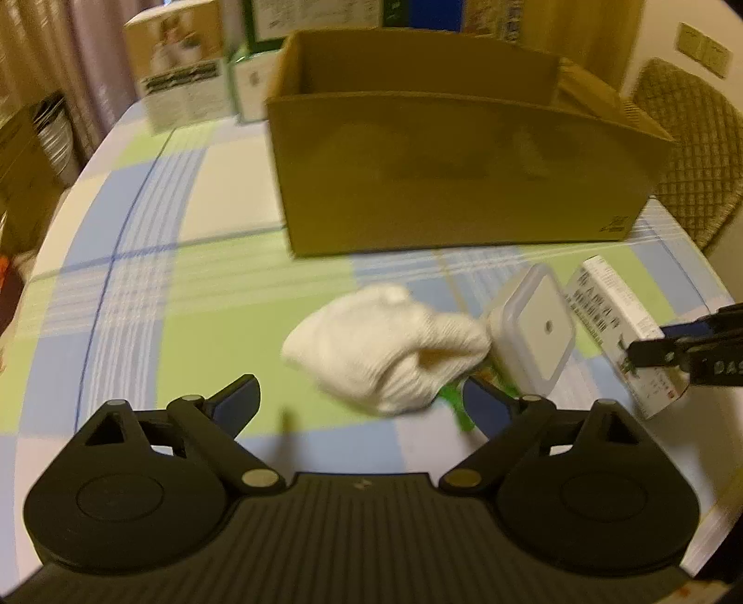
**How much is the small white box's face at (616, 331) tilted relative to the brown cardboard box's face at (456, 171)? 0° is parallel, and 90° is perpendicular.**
77 degrees.

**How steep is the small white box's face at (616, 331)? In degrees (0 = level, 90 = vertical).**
88 degrees.

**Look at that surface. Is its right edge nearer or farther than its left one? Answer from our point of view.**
Nearer.

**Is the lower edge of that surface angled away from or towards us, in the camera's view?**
Away.

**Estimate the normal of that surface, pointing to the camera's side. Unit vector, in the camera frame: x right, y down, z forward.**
[-0.94, 0.29, -0.20]

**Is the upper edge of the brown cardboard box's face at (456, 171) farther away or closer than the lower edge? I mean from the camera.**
Closer.

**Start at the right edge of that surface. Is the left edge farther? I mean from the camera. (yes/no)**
No.

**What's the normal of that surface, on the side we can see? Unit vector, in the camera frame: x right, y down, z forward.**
[0.13, 0.83, -0.54]

